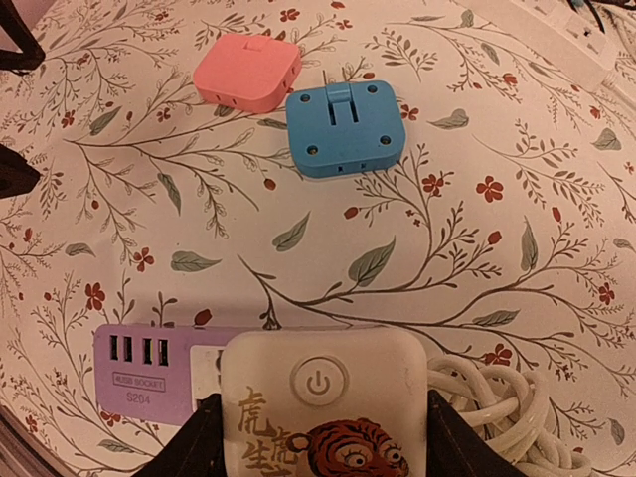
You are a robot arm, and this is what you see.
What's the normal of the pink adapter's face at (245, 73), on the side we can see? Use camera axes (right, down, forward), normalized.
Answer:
x=-0.08, y=-0.24, z=-0.97
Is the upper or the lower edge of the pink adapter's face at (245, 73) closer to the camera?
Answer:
the lower edge
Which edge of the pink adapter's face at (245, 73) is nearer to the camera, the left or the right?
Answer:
the right edge
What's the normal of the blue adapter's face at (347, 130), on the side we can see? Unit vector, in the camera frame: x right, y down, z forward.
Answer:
x=-0.09, y=-0.24, z=-0.97
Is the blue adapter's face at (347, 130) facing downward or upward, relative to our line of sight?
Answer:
upward
